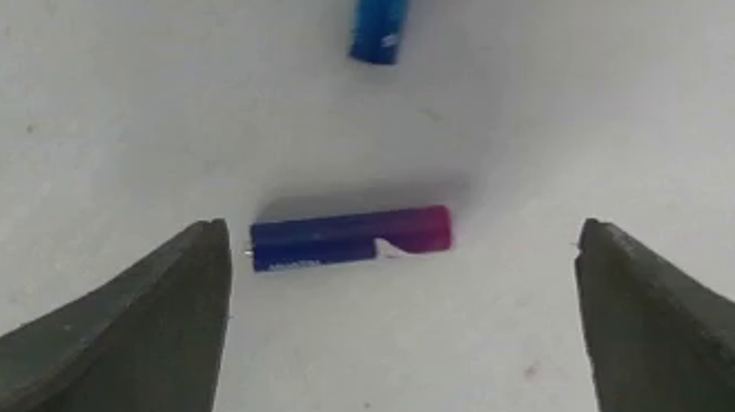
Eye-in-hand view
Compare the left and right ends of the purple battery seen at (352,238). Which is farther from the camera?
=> The right end
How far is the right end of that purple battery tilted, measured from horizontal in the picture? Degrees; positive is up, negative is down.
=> 6
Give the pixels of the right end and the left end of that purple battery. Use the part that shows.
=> (452,227) and (251,248)
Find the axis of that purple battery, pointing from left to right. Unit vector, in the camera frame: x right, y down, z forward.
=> x=0.98, y=-0.09, z=0.18
